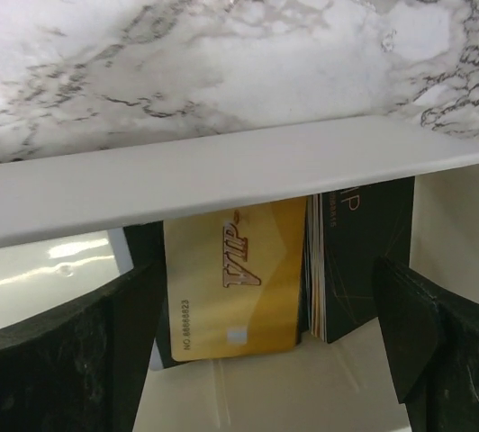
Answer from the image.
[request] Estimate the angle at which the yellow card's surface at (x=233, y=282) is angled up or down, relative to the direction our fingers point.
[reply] 29 deg up
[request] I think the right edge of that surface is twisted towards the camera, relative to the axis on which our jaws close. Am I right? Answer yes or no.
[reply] no
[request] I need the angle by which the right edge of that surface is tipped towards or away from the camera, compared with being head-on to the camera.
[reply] 7 deg away
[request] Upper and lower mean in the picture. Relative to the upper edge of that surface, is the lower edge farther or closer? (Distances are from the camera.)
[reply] farther
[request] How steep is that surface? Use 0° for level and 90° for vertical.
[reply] 2 deg
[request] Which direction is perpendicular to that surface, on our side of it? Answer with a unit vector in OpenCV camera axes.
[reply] (0.12, 0.35, -0.93)
